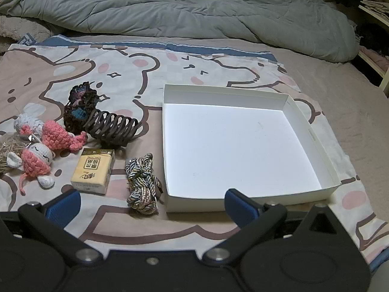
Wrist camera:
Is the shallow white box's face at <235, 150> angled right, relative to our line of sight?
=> Yes
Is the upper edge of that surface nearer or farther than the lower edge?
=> Farther
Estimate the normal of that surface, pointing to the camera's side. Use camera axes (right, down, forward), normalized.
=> x=0.16, y=-0.67, z=-0.73
